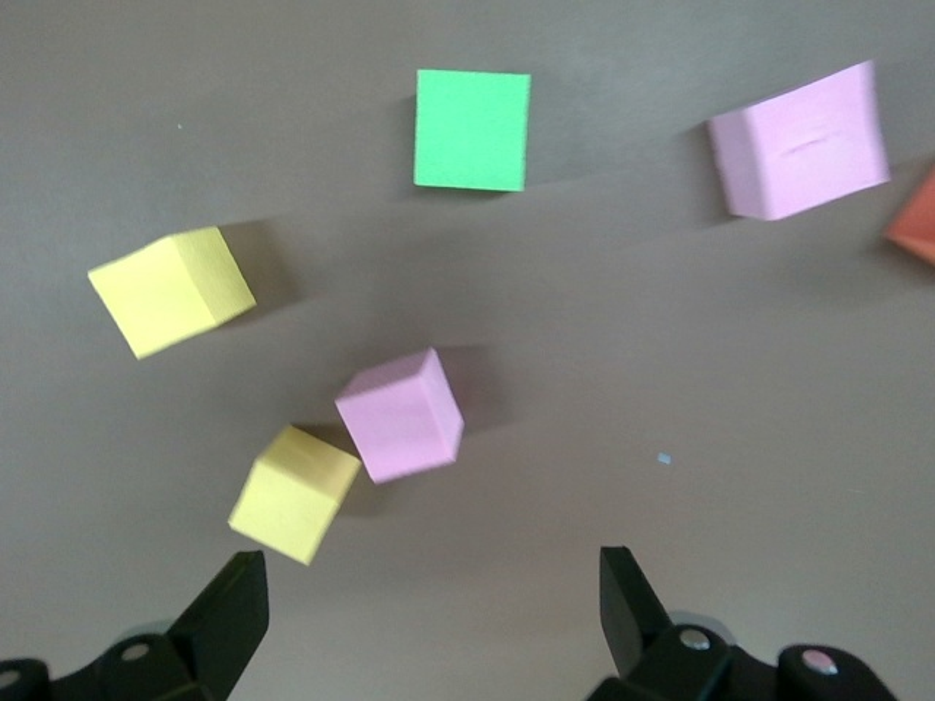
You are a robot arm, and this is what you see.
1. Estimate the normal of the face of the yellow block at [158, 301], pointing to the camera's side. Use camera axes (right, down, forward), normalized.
x=-0.08, y=0.34, z=-0.94
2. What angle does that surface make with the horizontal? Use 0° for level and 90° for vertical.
2 deg
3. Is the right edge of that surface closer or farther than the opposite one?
closer
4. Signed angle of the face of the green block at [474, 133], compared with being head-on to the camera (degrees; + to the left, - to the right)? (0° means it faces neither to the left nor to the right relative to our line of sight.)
3
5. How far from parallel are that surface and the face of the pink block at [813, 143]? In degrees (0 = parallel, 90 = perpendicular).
0 deg
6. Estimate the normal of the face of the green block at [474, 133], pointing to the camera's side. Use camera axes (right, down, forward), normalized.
x=-0.07, y=0.29, z=-0.95
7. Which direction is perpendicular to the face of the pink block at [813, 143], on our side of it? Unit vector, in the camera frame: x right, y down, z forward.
x=-0.07, y=0.29, z=-0.95
